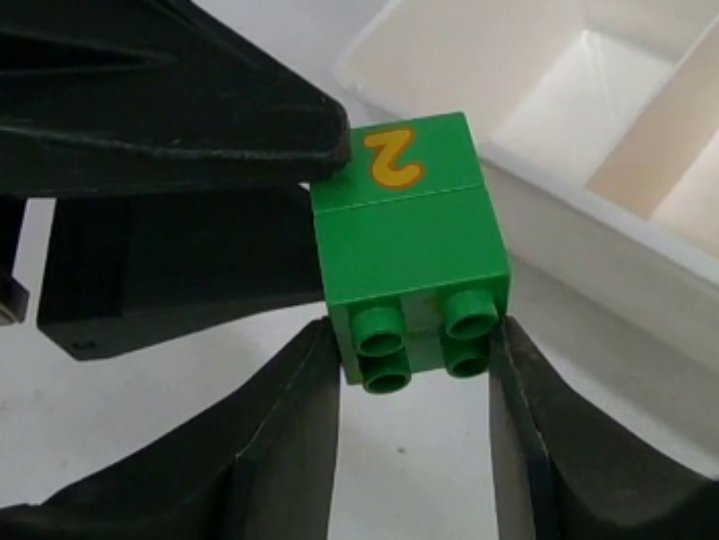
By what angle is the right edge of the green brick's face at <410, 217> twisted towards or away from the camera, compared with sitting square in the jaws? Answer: 2° away from the camera
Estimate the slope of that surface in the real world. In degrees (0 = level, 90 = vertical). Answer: 20°
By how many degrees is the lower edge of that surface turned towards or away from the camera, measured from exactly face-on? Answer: 37° towards the camera
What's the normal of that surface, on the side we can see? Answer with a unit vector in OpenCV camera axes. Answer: x=-0.07, y=-0.55, z=-0.84
